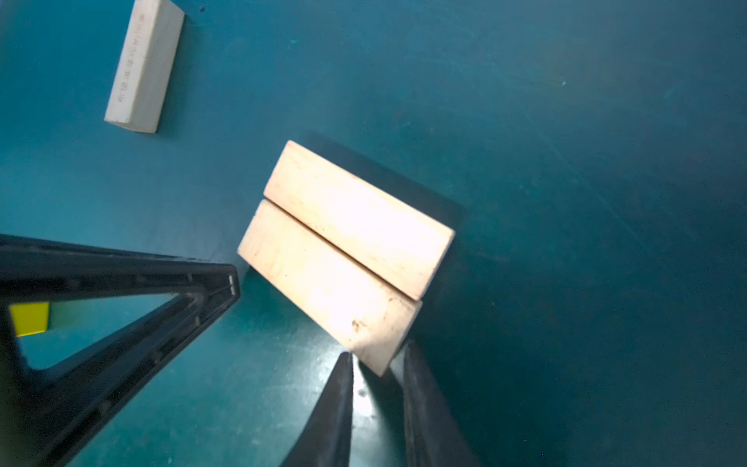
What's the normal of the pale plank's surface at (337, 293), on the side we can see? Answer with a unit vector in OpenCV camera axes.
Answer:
[-0.31, -0.11, -0.94]
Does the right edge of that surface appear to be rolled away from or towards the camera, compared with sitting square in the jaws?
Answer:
Towards the camera.
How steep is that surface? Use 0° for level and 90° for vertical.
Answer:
2 degrees.
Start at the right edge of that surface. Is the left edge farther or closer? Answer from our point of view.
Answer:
Farther.
